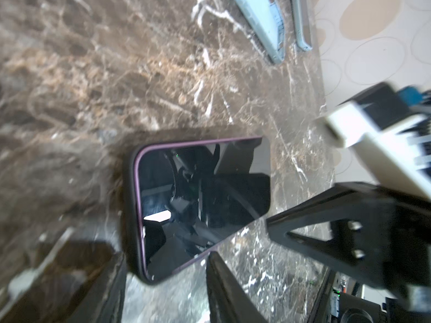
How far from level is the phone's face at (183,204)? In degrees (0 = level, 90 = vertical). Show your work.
Normal (right, down, forward): (0.81, -0.01, -0.59)
Up: (0.81, -0.07, -0.58)
Result: 3°

